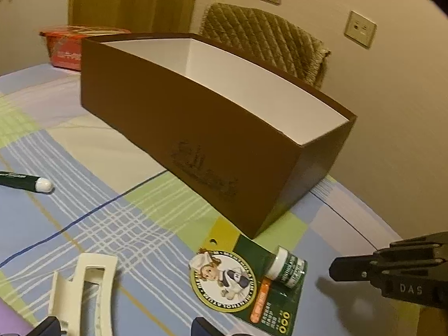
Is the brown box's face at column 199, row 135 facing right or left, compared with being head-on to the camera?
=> left
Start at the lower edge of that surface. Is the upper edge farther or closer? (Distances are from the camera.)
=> closer
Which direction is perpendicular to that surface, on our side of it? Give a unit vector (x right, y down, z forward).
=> x=-0.61, y=0.30, z=-0.74
